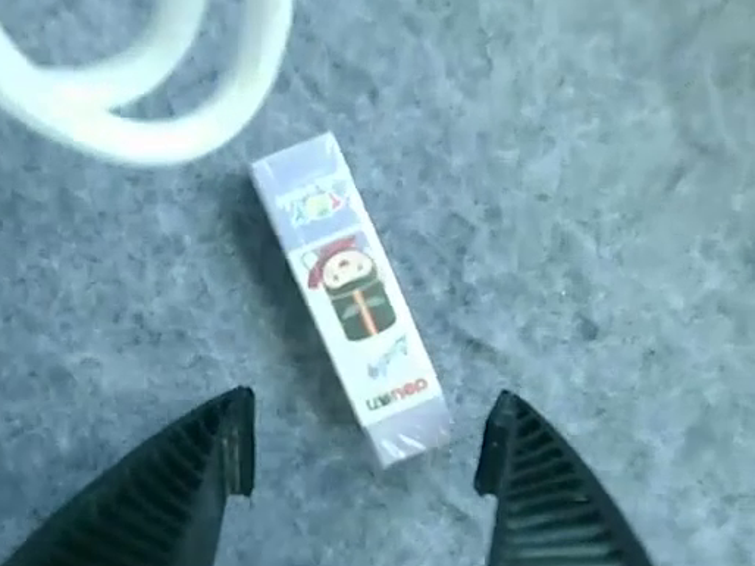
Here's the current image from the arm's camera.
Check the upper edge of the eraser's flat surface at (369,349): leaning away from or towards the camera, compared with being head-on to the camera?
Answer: Towards the camera
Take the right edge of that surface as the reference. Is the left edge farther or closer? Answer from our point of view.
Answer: Closer
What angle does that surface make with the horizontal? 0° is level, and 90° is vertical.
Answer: 2°
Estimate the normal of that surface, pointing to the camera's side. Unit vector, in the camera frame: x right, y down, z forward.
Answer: (0.18, 0.08, -0.98)
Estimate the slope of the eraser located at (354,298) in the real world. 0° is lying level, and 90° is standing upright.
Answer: 0°
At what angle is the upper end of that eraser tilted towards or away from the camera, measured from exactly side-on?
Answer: Towards the camera by 8°
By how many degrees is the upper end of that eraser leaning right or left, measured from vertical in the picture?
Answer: Left by 22°
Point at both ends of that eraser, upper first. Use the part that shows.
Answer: (292,145) and (417,454)
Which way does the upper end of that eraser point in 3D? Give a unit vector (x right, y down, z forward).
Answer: (-0.37, -0.92, -0.12)
